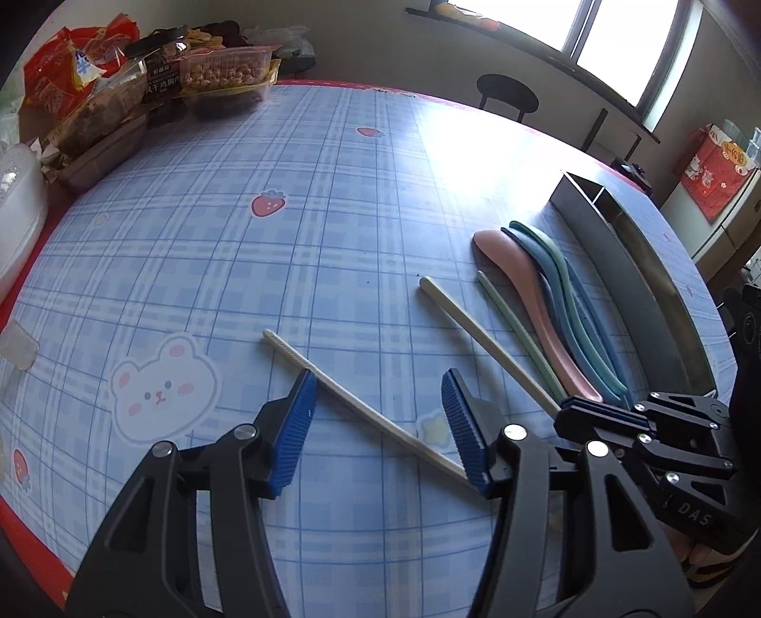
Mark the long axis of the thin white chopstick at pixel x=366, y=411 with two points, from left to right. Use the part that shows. x=264, y=330 and x=474, y=482
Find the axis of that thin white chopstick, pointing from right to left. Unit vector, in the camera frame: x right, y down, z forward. (-0.81, -0.57, 0.17)
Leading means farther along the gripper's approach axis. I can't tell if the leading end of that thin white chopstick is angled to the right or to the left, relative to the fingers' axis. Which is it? Left
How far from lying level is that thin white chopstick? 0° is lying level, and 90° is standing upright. 1 degree
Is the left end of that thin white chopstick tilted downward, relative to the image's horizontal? No
